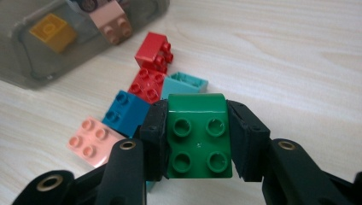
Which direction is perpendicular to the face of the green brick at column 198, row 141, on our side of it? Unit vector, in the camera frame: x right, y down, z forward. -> (-0.03, -0.14, -0.99)
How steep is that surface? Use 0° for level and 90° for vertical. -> 15 degrees
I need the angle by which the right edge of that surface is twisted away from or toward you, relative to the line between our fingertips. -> 2 degrees toward
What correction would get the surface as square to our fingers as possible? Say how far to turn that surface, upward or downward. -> Turn it 25 degrees down
